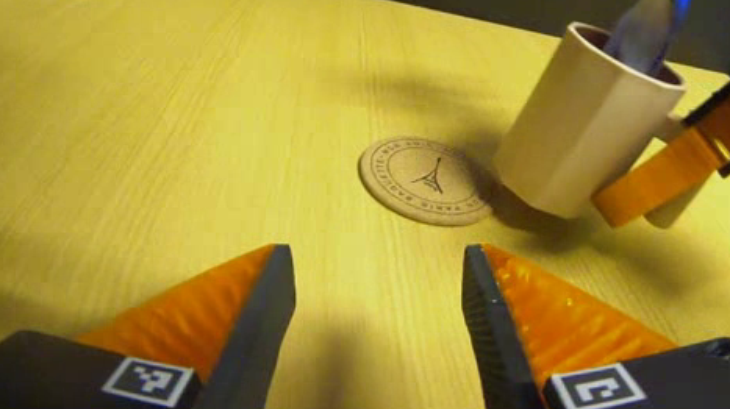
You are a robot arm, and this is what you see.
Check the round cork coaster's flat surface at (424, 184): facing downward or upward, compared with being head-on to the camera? up
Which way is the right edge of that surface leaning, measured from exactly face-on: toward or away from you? away
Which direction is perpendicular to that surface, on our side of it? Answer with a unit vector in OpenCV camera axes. x=0.24, y=-0.68, z=-0.69
